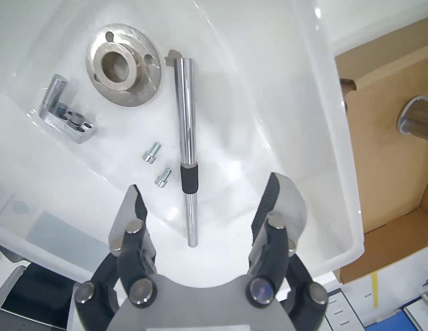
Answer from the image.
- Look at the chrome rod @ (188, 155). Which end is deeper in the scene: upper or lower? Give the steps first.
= Ends: upper (184, 57); lower (192, 247)
Axis, lower to upper (right, down, forward): x=0.04, y=-0.86, z=-0.50
Result: Lower.
